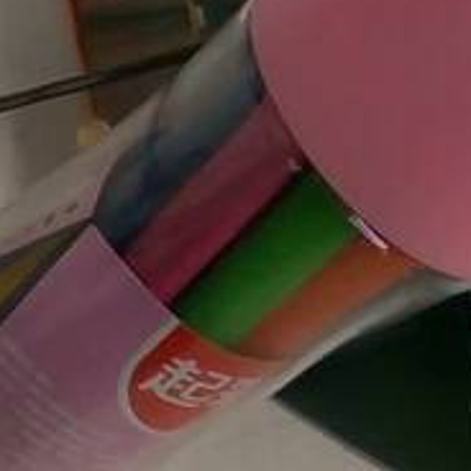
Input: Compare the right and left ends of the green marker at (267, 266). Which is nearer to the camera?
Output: right
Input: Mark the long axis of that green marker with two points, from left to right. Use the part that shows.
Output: (197, 335) and (340, 193)
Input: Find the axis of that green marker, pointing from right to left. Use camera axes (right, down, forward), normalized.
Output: x=-0.56, y=0.63, z=0.53
